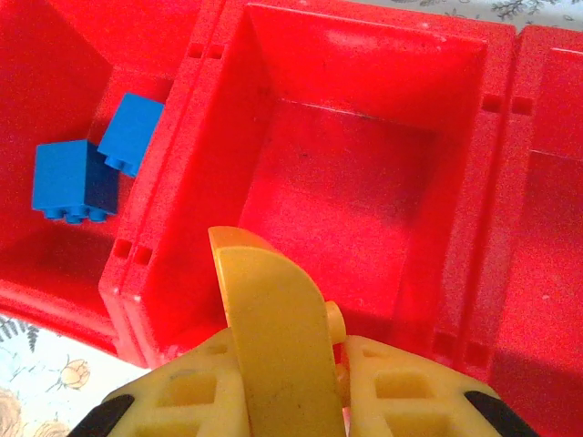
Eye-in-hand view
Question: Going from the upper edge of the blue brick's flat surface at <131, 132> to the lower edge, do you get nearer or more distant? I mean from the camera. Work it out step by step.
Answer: Normal (right, down, forward): (-0.14, -0.19, -0.97)
Result: nearer

